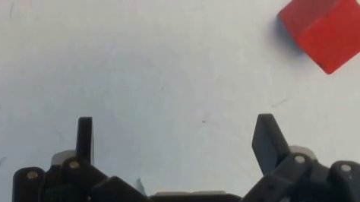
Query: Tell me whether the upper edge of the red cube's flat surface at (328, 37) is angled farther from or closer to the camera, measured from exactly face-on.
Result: Closer to the camera.
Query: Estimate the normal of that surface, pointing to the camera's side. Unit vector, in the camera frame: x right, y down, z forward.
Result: x=0.06, y=0.59, z=-0.81
